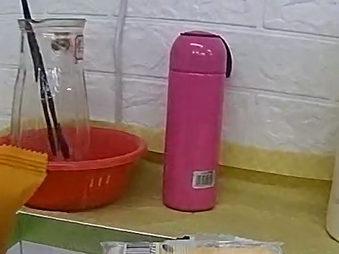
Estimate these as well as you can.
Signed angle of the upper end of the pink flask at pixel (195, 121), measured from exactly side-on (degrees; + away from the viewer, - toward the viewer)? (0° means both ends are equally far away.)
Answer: -8
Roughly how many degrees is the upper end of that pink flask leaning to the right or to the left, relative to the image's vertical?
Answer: right by 4 deg
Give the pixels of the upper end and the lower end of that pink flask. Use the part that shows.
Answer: (202, 32) and (189, 211)
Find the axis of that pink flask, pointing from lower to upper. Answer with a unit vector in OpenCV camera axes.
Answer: [0.06, -0.99, -0.16]
